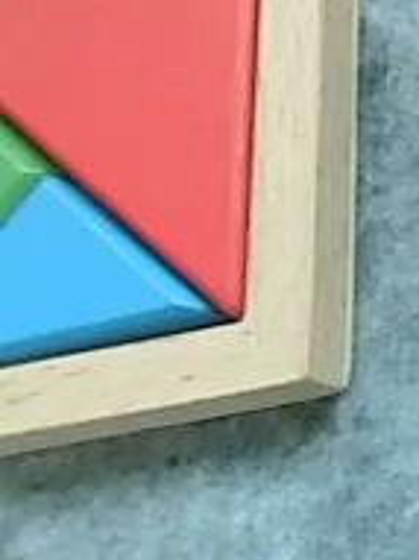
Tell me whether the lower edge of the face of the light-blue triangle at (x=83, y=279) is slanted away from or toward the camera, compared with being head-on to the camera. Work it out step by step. Normal (right, down, forward): x=-0.61, y=-0.25, z=-0.75
Result: toward
